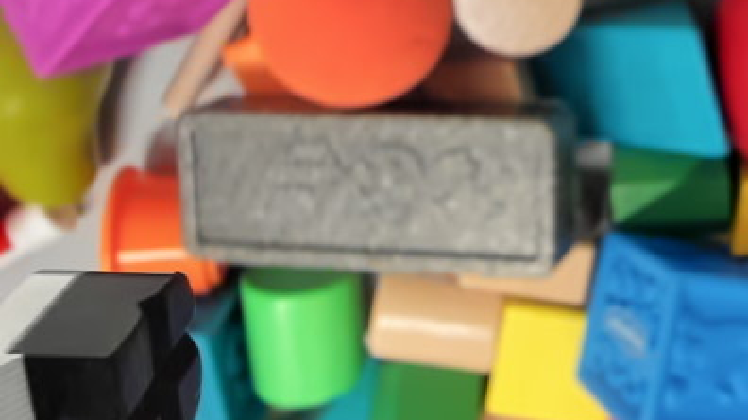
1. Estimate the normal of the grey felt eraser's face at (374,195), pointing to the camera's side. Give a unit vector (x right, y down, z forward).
[-0.40, 0.27, -0.88]
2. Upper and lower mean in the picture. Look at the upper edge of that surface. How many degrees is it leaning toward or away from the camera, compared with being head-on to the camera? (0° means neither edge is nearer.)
16 degrees toward
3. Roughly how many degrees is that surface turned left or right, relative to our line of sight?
24 degrees left
